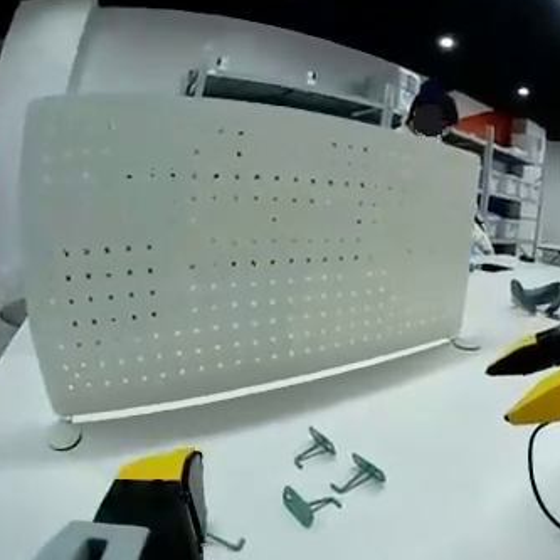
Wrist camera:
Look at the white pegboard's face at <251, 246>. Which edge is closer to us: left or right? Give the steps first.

Normal (right, down, forward): (0.38, 0.22, -0.90)
Result: left

